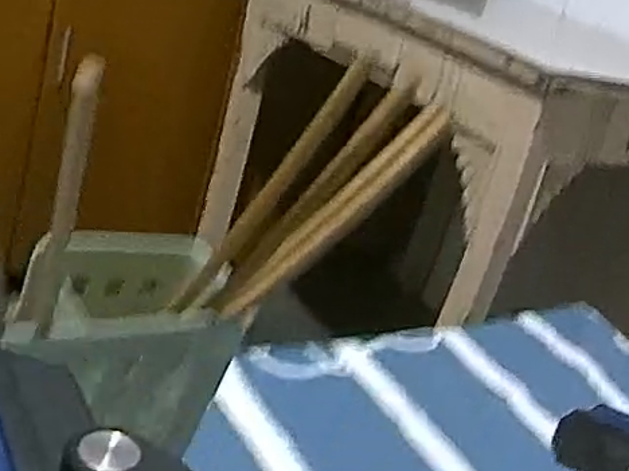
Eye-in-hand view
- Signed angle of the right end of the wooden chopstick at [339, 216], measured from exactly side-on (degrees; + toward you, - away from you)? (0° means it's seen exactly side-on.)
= 13
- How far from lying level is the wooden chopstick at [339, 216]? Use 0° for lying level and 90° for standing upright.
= 60°
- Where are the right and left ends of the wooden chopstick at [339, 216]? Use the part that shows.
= [448, 109] and [223, 315]
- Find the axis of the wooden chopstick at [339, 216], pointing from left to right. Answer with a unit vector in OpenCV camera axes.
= x=0.74, y=-0.62, z=-0.26
